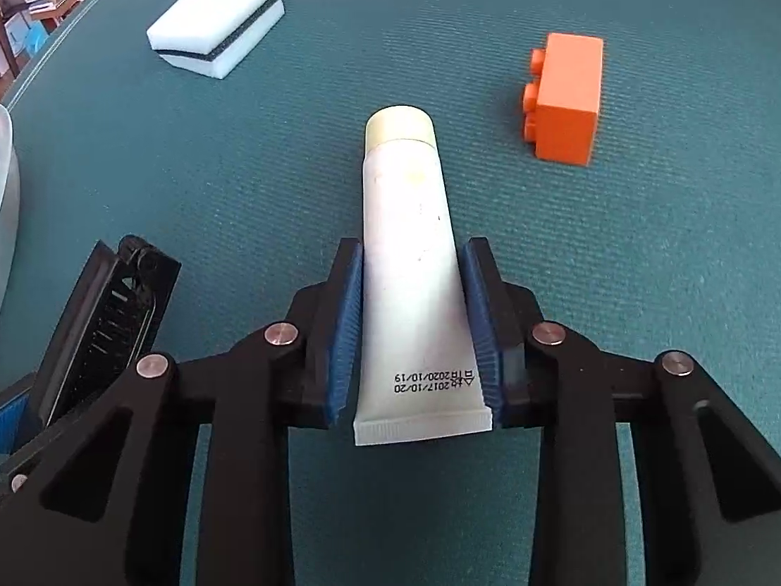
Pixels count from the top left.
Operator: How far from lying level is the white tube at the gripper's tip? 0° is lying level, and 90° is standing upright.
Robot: 5 deg
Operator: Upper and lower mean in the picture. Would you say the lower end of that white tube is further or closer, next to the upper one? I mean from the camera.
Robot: closer
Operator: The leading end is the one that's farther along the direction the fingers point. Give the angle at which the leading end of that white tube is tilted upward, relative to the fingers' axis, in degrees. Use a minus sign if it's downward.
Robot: 32
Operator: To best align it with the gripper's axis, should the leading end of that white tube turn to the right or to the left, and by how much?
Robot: turn it right by 6 deg
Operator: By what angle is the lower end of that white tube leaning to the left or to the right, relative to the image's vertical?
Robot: right by 6 deg
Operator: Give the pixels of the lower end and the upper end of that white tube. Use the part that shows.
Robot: (430, 442) and (396, 105)
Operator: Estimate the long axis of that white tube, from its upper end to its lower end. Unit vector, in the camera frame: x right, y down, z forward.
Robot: [0.06, 0.92, -0.40]
